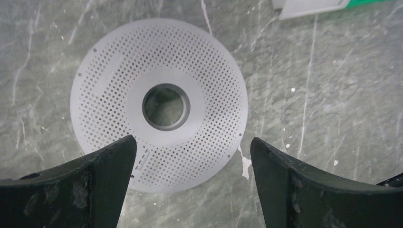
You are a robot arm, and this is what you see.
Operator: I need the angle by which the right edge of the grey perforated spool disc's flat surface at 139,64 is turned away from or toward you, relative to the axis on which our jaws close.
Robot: away by 13°
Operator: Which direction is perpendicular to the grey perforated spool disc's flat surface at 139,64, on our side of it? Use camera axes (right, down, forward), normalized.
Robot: x=0.23, y=0.03, z=-0.97
